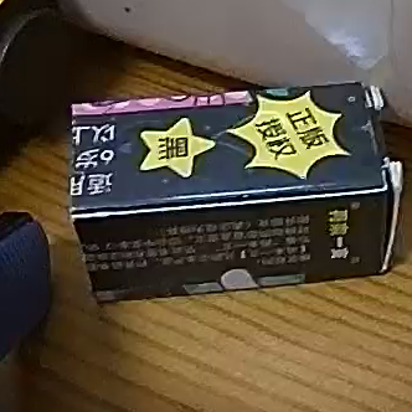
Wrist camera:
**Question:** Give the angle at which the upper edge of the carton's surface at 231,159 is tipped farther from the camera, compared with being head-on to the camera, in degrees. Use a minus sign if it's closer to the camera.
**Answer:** 38

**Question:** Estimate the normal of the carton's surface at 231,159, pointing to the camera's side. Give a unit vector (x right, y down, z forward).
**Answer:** (-0.10, -0.57, -0.81)

